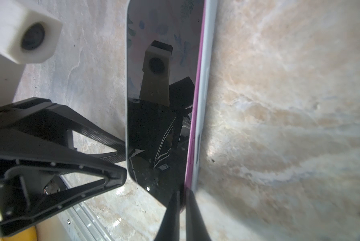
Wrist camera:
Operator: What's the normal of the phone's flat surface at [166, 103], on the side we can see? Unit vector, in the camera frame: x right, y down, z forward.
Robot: x=-0.46, y=0.13, z=-0.88
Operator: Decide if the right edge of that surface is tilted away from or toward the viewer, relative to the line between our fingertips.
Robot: Toward
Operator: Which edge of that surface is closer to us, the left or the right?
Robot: Right
